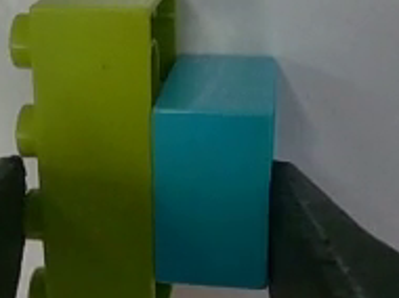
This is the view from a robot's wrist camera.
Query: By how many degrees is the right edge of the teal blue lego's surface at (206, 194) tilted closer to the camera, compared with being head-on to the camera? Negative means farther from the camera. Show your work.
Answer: Normal (right, down, forward): (-0.13, 0.34, -0.93)
Result: 8
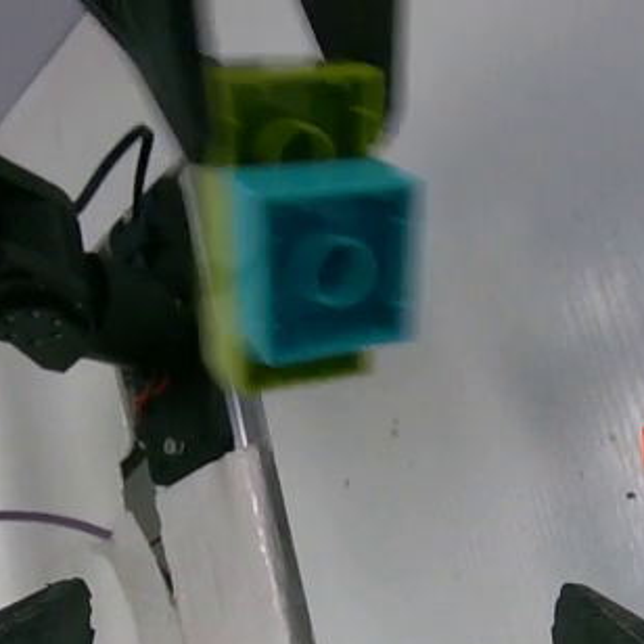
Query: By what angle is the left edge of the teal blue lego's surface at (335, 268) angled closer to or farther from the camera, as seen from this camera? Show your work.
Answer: Normal (right, down, forward): (0.28, 0.34, -0.90)
Result: Closer to the camera by 18 degrees
